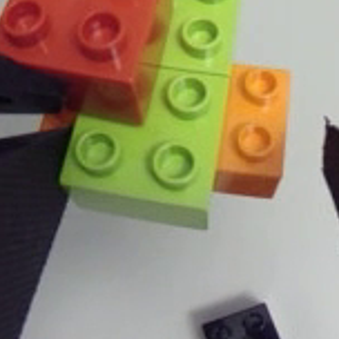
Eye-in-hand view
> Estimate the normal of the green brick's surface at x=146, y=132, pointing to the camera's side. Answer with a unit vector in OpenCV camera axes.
x=-0.07, y=-0.29, z=-0.96
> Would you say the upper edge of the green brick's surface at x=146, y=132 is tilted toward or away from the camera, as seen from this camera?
Away from the camera.
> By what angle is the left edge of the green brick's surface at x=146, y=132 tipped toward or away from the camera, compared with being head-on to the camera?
7 deg away from the camera.
